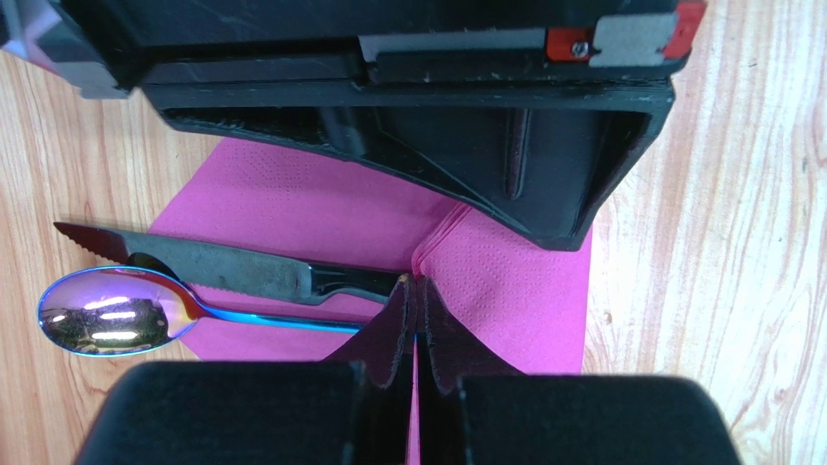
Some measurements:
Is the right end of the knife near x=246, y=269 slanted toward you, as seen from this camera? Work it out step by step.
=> Ends: right x=396, y=297; left x=51, y=232
Axis, left to right (right, down, forward): (0.98, 0.17, -0.08)
Result: Yes.
